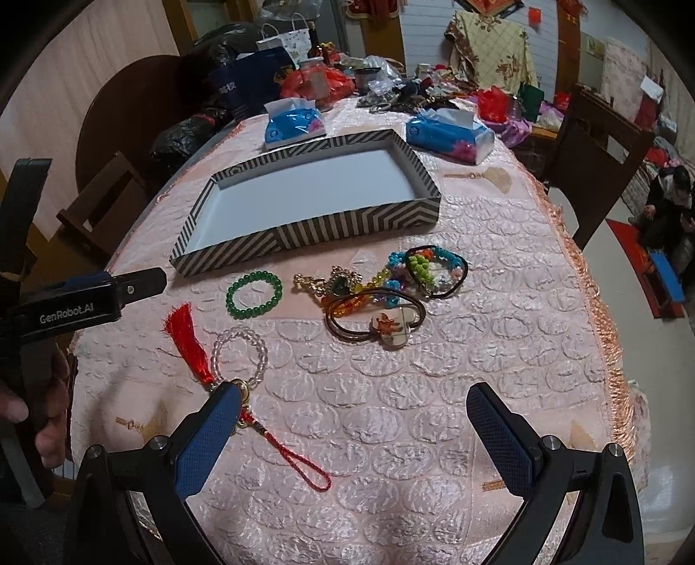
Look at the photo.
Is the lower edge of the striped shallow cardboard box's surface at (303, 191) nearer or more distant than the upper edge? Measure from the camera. nearer
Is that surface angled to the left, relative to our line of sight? yes
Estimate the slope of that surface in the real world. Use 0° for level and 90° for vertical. 1°
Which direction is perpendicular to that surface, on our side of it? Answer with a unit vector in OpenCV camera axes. x=-0.16, y=-0.60, z=-0.79
